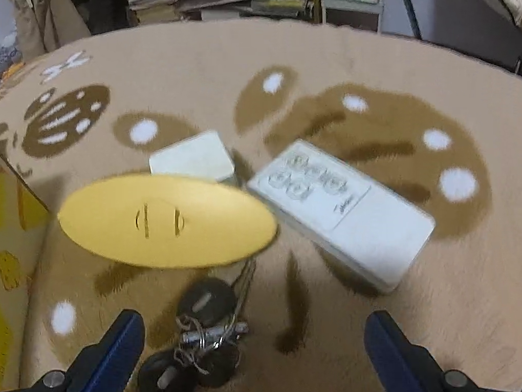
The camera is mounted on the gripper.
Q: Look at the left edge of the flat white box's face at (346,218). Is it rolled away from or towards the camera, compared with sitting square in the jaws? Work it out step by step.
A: Normal (right, down, forward): [-0.18, -0.60, -0.78]
Line between the fingertips: [1.00, 0.00, 0.03]
Result: Away.
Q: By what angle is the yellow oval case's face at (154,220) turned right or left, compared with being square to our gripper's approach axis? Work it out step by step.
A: Normal (right, down, forward): [0.01, 0.01, -1.00]
Fingers: [-0.03, -0.16, 0.99]
Result: Left by 1°.
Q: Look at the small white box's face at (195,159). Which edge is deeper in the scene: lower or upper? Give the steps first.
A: Normal (right, down, forward): [-0.09, -0.60, -0.80]
Result: Upper.
